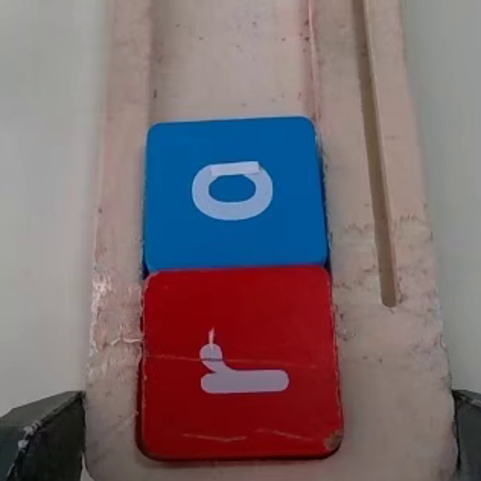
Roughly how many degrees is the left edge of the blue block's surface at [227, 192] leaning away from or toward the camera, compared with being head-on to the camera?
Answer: 1° toward the camera
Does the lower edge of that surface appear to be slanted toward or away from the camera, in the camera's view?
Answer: toward the camera
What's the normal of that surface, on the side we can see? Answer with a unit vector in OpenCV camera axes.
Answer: [0.03, -0.51, -0.86]
